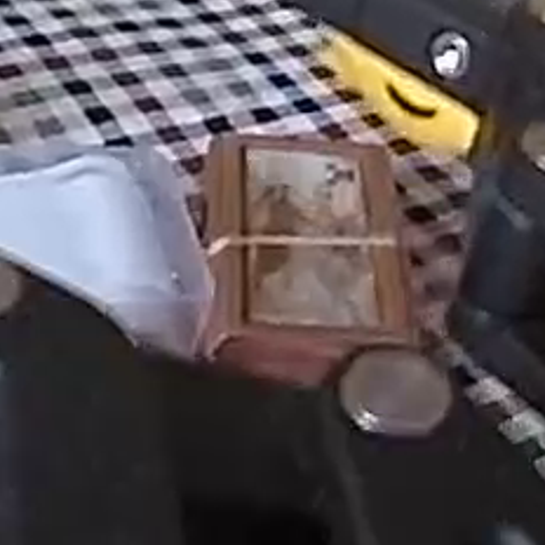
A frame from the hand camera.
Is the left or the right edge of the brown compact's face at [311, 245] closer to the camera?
left
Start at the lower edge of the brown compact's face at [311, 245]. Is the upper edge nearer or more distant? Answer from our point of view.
more distant
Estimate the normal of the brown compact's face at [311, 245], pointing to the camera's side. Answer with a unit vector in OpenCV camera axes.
(0.21, -0.76, -0.61)
